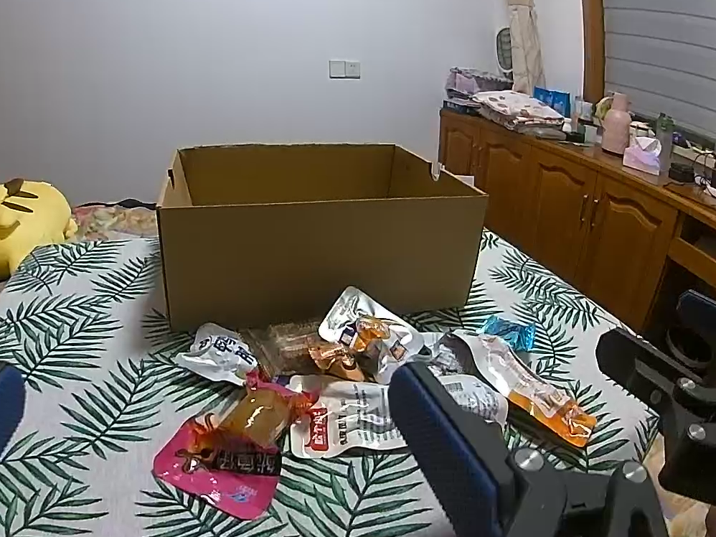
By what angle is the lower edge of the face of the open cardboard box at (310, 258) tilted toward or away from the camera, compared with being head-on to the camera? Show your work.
Normal (right, down, forward): x=0.30, y=0.49, z=-0.82
Result: away from the camera by 29°
